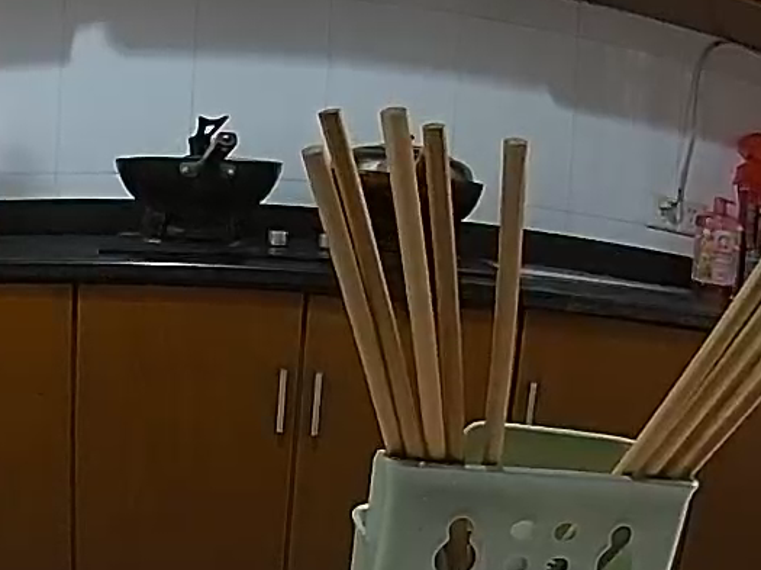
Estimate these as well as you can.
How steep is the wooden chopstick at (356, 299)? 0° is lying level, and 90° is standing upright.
63°
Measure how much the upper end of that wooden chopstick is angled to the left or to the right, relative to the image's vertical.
left by 15°
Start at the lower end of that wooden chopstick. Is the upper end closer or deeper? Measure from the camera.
closer
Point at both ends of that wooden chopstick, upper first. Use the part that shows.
(312, 146) and (396, 455)
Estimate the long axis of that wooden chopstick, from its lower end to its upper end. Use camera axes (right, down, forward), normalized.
[-0.21, -0.89, -0.40]
